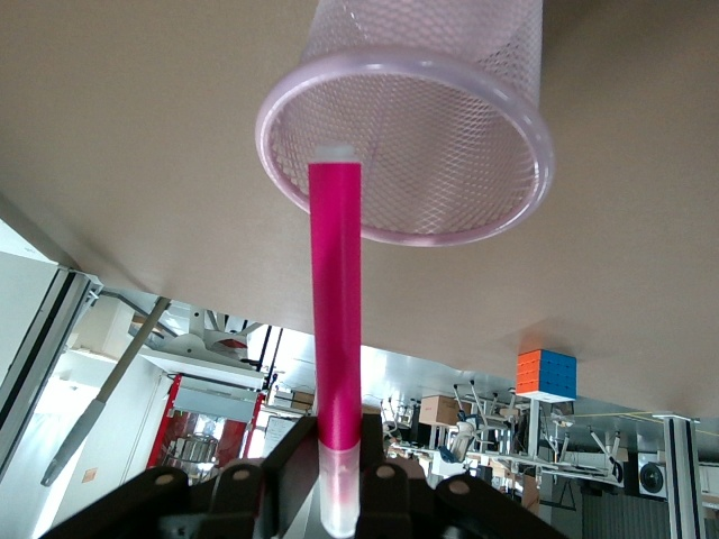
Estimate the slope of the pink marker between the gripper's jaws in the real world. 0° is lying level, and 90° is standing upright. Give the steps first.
Ends: lower [338, 537]; upper [335, 146]
Axis, upper to lower (right, down, forward): x=-0.01, y=0.96, z=0.28
Up: x=-0.17, y=0.91, z=-0.37
Result: 51°
